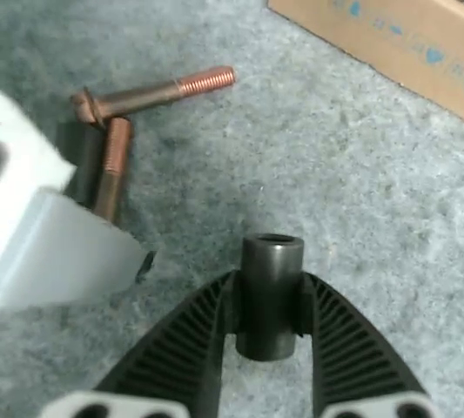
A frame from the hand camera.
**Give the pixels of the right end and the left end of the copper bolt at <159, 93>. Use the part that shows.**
<234, 74> and <76, 115>

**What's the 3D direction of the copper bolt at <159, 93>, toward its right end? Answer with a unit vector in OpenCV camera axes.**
[0.89, -0.37, 0.27]

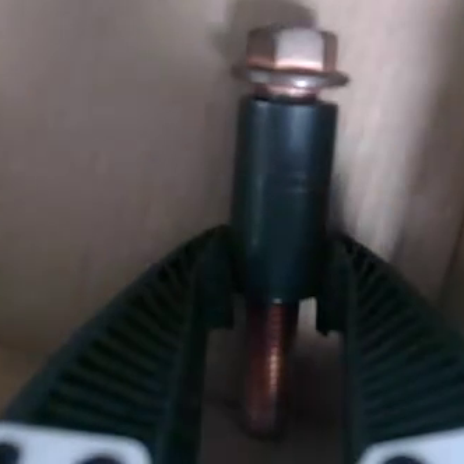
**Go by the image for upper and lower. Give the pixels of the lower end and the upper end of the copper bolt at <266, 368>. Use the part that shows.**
<259, 437> and <273, 303>

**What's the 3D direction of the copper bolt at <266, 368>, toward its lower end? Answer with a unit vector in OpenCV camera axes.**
[-0.08, 0.96, 0.26]

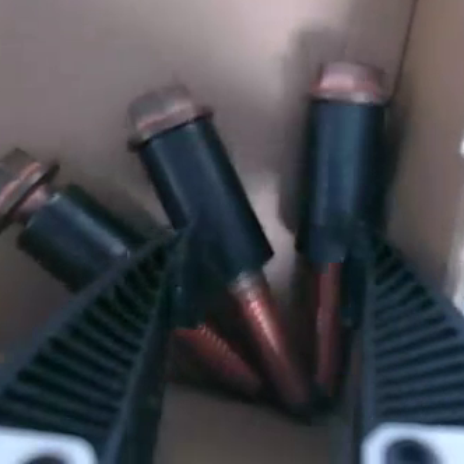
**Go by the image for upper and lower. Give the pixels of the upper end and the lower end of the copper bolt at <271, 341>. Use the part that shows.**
<243, 274> and <301, 414>

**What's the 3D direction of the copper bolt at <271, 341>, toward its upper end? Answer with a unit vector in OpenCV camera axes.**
[-0.37, -0.89, -0.27]

